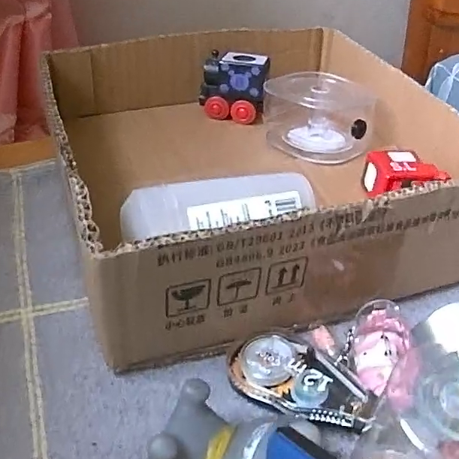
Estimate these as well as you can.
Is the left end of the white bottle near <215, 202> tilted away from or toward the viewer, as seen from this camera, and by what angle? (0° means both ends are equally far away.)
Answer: 20° toward the viewer
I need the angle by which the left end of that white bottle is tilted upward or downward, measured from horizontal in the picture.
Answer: 8° downward
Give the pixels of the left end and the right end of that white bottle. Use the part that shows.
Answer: <118, 217> and <312, 189>
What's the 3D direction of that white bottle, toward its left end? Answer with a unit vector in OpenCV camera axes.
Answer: [-0.93, 0.15, -0.34]
